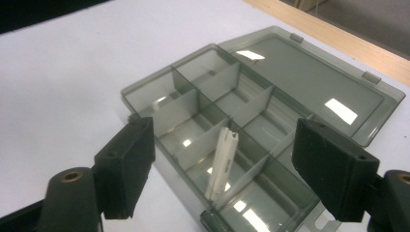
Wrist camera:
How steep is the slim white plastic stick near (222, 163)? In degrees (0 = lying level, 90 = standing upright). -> 28°
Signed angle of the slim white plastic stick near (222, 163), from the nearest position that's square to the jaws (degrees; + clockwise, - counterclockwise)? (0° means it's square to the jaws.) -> 17
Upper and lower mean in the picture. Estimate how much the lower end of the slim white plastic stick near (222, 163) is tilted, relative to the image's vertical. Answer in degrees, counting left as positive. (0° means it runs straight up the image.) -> 15
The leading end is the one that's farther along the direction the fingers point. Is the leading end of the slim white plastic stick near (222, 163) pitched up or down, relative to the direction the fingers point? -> up
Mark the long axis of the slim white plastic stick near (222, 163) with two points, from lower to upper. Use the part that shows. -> (212, 201) and (231, 128)
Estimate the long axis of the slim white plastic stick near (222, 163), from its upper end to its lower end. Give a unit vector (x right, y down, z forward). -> (-0.27, 0.96, -0.11)
